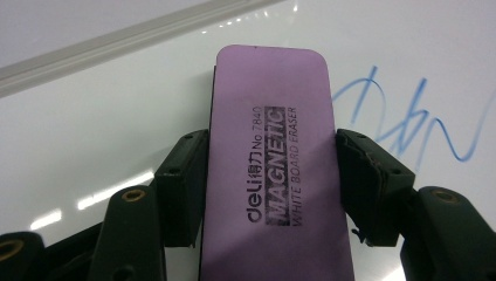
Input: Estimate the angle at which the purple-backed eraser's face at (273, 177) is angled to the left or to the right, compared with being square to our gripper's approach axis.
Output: Right by 5°.
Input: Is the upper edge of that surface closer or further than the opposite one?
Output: Further.
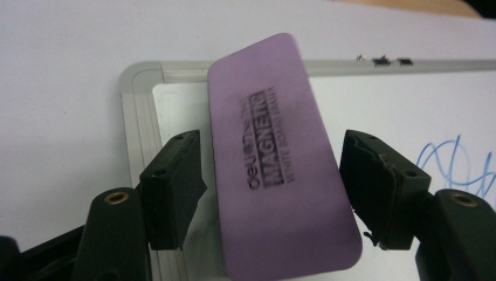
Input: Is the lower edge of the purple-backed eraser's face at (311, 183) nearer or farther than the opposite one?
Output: Nearer.
